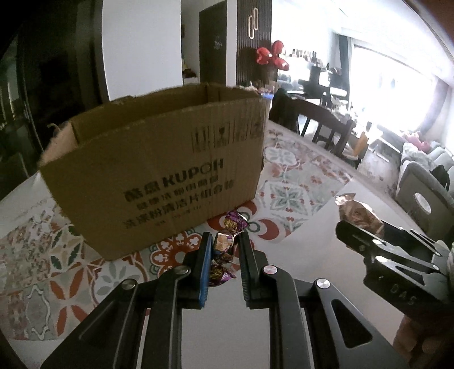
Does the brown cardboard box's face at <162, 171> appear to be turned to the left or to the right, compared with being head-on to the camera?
right
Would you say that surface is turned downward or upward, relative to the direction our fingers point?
down
